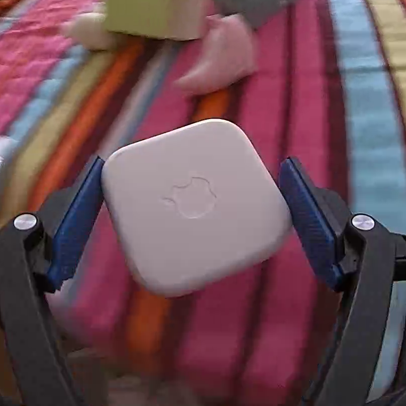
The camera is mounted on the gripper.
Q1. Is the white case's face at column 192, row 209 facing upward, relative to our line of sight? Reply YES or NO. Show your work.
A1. Normal (right, down, forward): [0.01, -0.25, -0.97]
Result: YES

